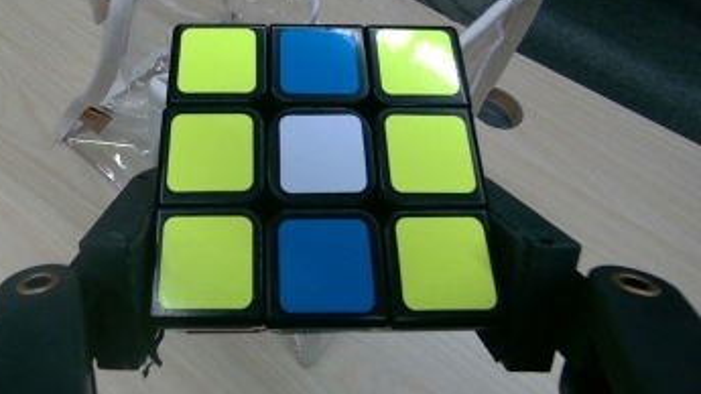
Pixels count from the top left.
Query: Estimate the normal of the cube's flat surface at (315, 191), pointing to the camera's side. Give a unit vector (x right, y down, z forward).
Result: (0.16, -0.31, -0.93)
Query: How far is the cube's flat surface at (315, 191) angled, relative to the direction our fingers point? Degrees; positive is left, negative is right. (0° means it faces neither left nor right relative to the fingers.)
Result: 1
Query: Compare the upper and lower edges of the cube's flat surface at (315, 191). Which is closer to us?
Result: The lower edge.
